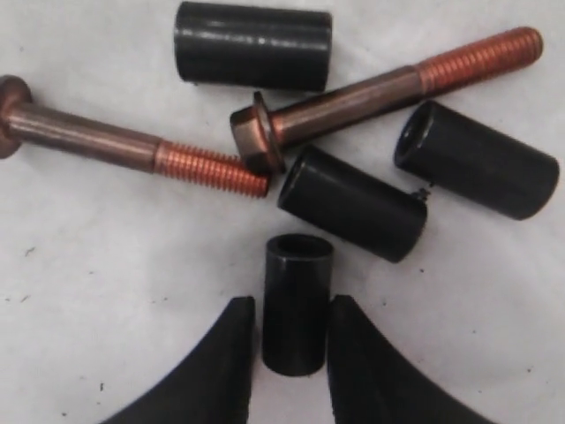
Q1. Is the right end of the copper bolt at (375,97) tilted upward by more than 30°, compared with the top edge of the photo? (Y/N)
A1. N

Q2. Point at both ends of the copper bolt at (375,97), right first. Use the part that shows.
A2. (542,38) and (237,145)

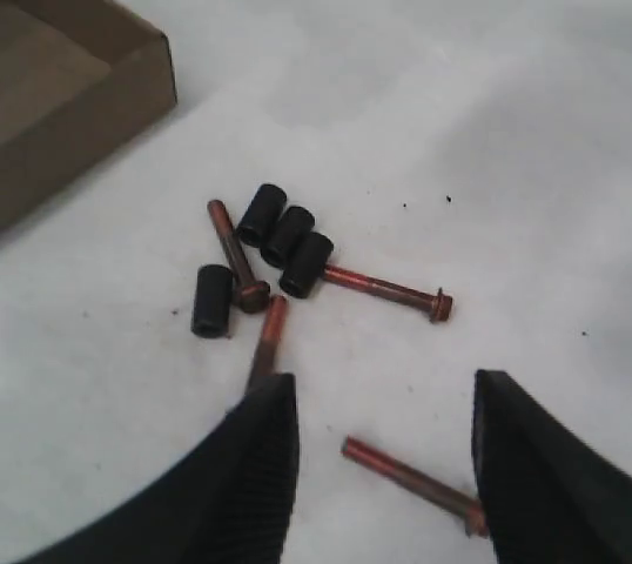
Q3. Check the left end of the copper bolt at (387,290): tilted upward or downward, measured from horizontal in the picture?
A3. Upward.

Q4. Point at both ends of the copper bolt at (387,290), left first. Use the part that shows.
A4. (323,271) and (451,310)

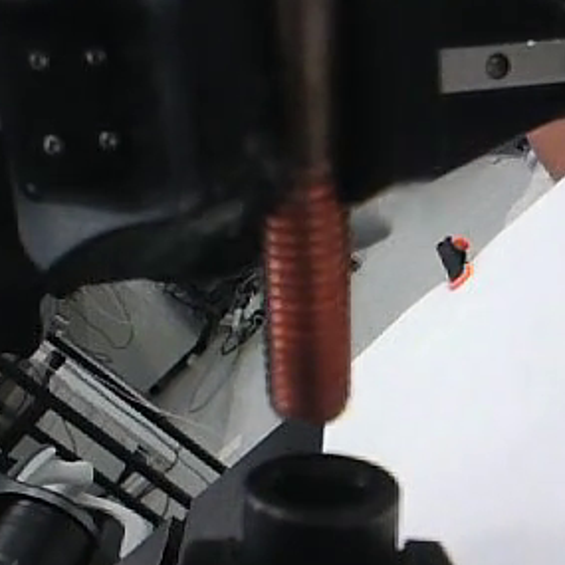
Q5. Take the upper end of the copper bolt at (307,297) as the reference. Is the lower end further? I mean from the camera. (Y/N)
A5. Y

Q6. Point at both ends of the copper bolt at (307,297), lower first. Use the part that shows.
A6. (309,423) and (304,169)

